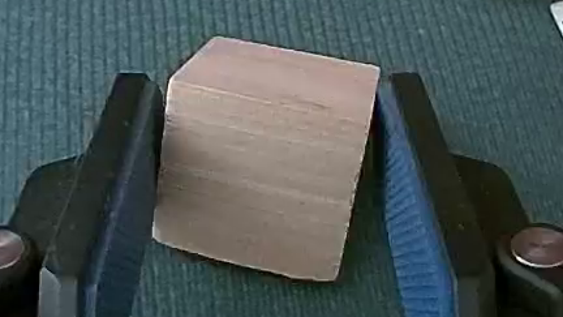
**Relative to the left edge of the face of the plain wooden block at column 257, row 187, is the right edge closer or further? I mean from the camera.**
closer

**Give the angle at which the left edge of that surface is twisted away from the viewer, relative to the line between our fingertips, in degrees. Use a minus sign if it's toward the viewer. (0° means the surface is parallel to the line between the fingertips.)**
11

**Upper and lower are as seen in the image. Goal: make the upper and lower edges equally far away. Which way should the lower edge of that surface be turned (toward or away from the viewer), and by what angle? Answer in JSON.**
{"turn": "toward", "degrees": 25}

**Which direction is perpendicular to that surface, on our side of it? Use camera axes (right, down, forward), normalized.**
x=-0.18, y=0.39, z=-0.91

